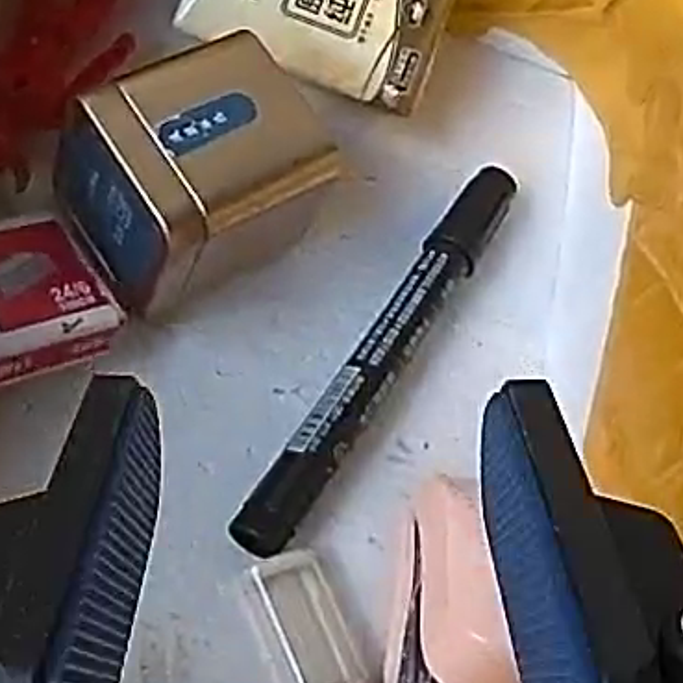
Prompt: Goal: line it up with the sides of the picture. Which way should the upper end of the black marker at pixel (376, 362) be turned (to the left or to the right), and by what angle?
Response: Turn it left by 34 degrees

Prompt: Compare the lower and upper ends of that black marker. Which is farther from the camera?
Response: Upper

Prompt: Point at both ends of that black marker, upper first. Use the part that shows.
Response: (504, 171) and (244, 549)

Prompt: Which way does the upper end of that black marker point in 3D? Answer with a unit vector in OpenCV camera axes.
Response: x=0.51, y=-0.71, z=0.49

